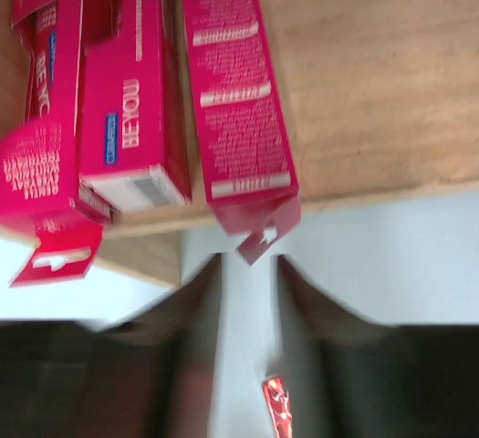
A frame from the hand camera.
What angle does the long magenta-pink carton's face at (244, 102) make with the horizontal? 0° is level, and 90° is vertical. 1°
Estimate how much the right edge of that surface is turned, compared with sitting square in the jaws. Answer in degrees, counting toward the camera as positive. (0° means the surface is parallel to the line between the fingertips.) 7
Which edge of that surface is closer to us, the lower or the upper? lower
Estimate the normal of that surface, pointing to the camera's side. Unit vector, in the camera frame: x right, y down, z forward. [-0.15, -0.27, -0.95]
